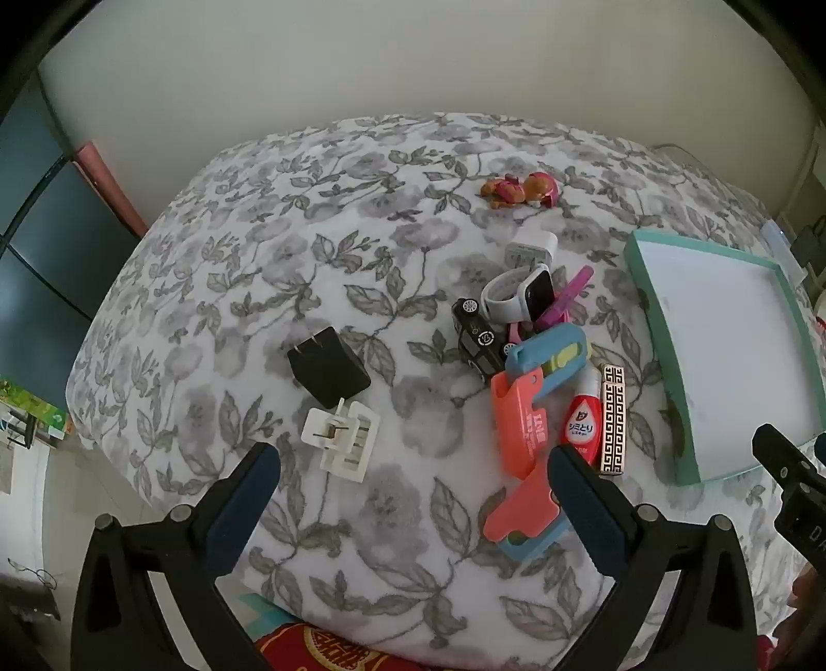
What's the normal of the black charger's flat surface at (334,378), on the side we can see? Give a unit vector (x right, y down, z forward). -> (0.47, 0.62, -0.62)
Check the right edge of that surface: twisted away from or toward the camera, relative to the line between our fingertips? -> away
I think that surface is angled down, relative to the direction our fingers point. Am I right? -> yep
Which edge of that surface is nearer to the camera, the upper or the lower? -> upper
